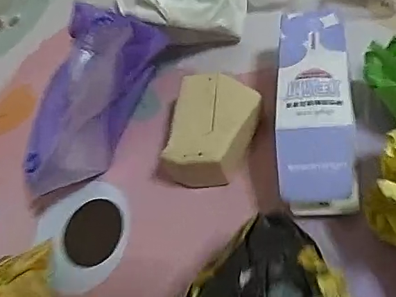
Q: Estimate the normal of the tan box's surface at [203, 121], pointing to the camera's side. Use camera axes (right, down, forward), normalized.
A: x=-0.23, y=-0.55, z=-0.80
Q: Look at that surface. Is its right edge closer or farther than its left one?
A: Closer
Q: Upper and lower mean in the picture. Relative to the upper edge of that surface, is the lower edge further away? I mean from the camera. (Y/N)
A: N
